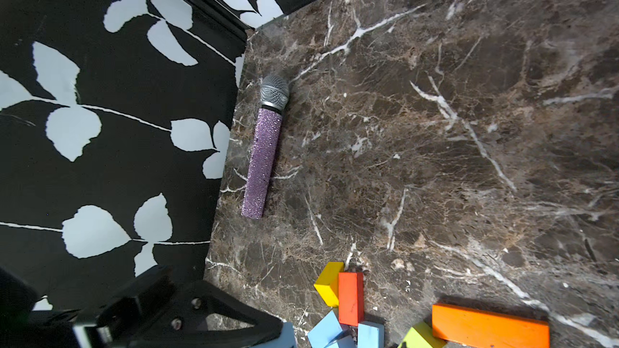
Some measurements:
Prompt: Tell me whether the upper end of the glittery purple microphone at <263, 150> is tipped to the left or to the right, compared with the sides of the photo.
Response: Right

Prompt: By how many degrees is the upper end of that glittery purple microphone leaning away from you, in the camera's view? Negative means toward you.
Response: 4

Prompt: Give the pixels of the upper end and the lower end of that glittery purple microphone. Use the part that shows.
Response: <278, 76> and <249, 218>

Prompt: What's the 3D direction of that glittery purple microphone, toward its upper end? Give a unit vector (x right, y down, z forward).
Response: [0.25, -0.97, 0.04]

